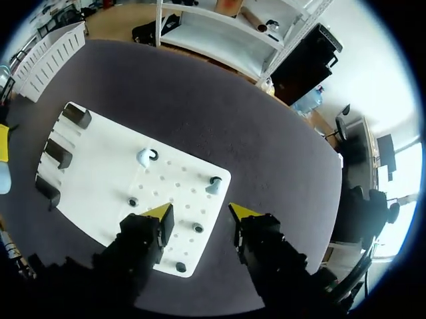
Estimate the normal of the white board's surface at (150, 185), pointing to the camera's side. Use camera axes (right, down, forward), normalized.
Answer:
(0.28, -0.20, -0.94)
